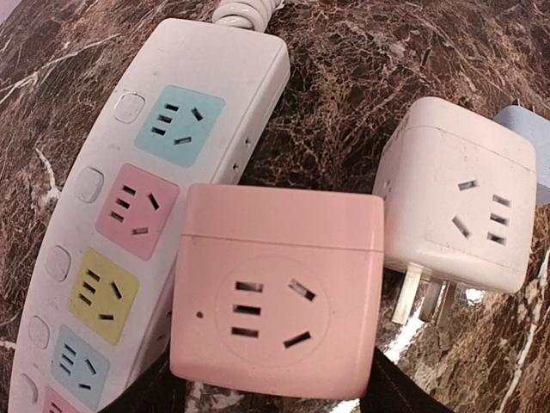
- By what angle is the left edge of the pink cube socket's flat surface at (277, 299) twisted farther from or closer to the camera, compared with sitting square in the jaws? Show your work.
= Normal (right, down, forward): (-0.09, -0.19, -0.98)
Line between the fingertips: (1.00, -0.02, 0.01)
Result: farther from the camera by 5°
